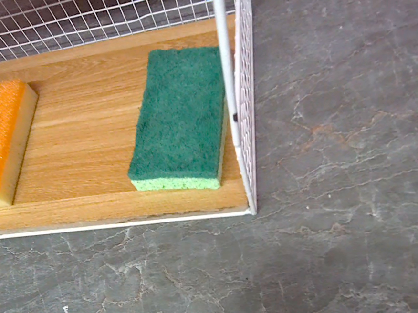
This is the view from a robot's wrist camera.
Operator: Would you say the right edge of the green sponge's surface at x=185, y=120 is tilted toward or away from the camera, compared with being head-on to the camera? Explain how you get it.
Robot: Normal (right, down, forward): x=-0.23, y=-0.61, z=-0.76
Result: toward
